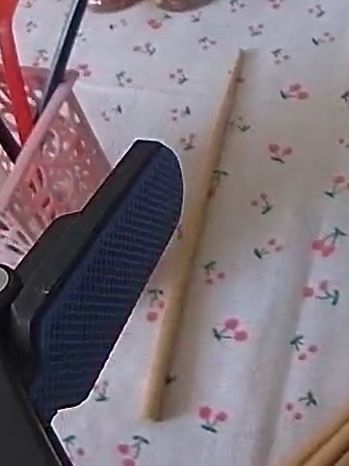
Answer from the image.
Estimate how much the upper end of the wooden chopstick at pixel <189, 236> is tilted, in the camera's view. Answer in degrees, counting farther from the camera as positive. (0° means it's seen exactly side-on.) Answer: 30
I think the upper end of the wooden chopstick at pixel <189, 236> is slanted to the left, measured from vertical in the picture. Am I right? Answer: No.
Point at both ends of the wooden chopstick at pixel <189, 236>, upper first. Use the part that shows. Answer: <241, 51> and <149, 421>
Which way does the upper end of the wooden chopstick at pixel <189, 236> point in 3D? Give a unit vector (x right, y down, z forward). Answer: [0.25, -0.85, 0.46]
